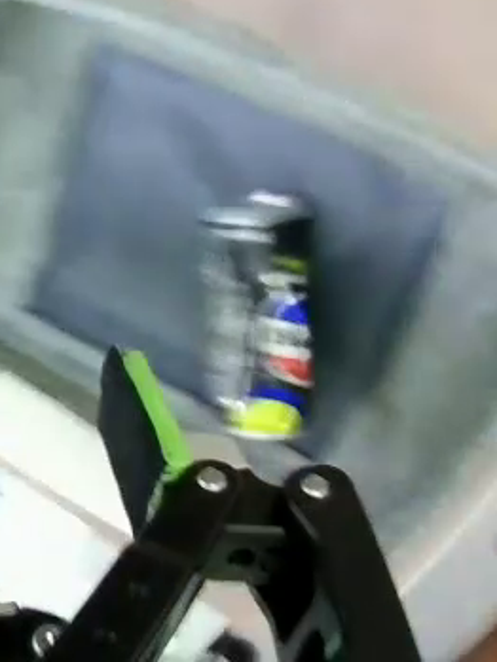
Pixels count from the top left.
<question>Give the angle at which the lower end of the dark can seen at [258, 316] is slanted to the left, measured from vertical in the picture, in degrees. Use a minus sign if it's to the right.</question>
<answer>-1</answer>
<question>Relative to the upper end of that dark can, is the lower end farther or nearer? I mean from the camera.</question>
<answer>farther</answer>
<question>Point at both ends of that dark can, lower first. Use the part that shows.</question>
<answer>[257, 439] and [252, 192]</answer>
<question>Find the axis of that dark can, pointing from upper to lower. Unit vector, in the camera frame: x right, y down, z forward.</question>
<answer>(0.03, 0.94, 0.33)</answer>
